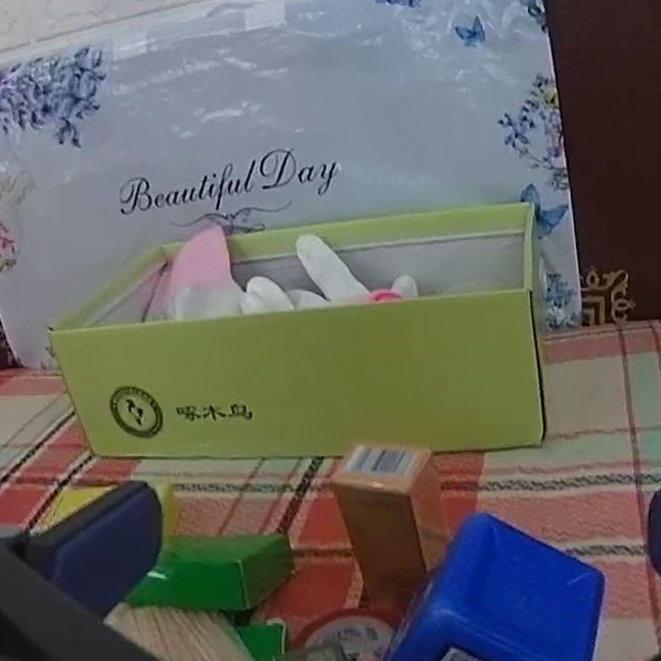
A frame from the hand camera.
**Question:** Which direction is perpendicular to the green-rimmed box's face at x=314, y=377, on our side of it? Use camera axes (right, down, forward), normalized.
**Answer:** (-0.24, 0.45, -0.86)

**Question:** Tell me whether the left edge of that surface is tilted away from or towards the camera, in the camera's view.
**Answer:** Away

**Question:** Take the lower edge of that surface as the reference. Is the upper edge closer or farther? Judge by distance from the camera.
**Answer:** Closer

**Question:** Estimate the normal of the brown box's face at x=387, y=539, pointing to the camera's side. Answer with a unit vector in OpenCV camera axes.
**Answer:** (-0.43, 0.52, -0.74)

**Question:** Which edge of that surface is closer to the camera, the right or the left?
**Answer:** Right

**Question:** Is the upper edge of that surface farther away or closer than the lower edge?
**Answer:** Closer

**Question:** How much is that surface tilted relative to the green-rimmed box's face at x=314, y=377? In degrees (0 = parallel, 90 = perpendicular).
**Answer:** 13 degrees

